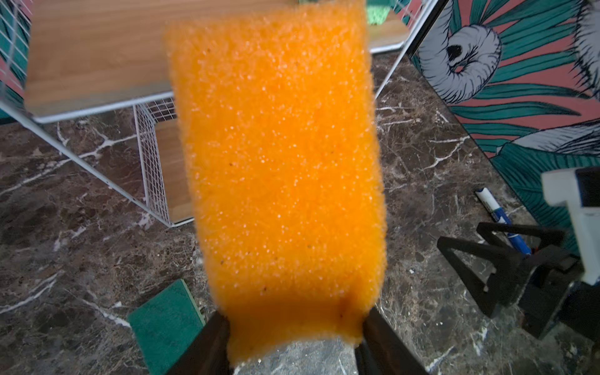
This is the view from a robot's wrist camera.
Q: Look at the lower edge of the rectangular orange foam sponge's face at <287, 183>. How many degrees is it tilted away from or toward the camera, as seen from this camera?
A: 5 degrees away from the camera.
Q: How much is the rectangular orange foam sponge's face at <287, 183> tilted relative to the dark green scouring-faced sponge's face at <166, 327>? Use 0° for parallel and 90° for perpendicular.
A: 29 degrees.
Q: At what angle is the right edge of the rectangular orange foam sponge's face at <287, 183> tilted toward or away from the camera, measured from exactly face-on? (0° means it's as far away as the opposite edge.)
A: 3 degrees away from the camera.
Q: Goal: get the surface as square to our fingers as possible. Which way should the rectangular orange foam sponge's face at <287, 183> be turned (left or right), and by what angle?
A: Turn it 4 degrees left.
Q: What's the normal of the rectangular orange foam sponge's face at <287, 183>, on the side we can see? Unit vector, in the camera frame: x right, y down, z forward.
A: (0.11, 0.10, -0.99)
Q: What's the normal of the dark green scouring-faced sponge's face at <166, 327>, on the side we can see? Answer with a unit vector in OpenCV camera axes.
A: (0.17, -0.40, -0.90)
